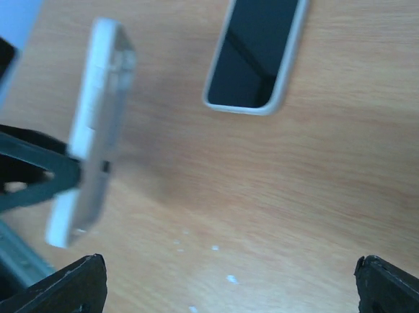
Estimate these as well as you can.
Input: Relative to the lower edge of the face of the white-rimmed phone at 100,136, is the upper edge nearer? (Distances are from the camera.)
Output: yes
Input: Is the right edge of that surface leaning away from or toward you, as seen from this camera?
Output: away from me
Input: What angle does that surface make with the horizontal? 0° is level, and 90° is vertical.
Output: 47 degrees
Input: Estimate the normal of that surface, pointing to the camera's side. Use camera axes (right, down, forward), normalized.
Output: x=0.96, y=0.24, z=0.12
